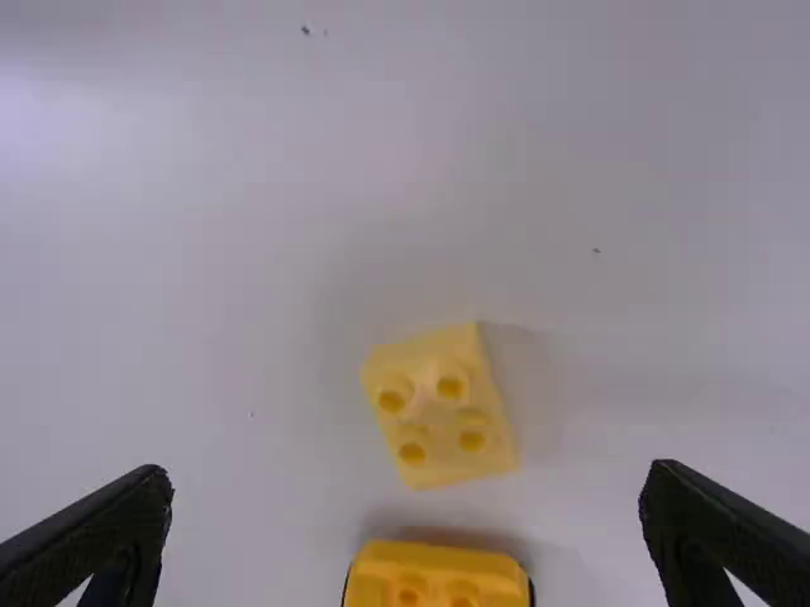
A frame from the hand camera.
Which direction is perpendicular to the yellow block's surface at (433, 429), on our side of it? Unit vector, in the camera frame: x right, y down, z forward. [-0.10, 0.28, -0.96]
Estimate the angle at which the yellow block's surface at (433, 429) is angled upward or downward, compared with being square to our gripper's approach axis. 9° upward
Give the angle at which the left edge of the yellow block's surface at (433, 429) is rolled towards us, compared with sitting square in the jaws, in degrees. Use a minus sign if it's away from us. -5
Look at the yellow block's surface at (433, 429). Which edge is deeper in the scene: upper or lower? The lower edge
